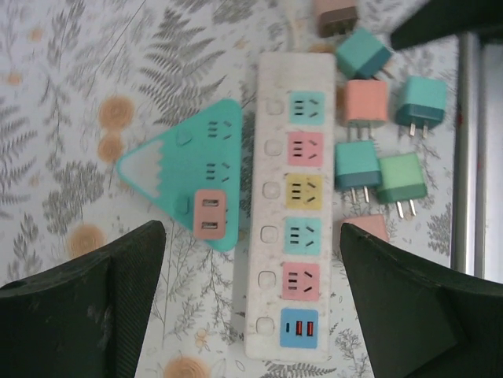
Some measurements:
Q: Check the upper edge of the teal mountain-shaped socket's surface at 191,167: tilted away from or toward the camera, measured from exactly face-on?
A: Away
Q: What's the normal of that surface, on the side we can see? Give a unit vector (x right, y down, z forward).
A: x=0.16, y=-0.12, z=-0.98
